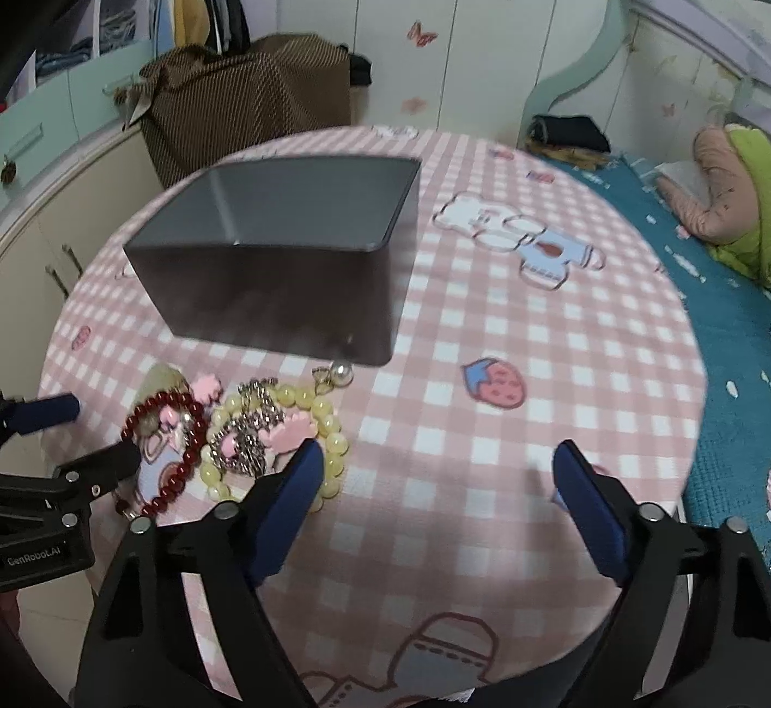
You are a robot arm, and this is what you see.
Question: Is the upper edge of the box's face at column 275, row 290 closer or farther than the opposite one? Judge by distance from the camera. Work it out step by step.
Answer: Normal (right, down, forward): x=-0.19, y=0.79, z=-0.59
Result: closer

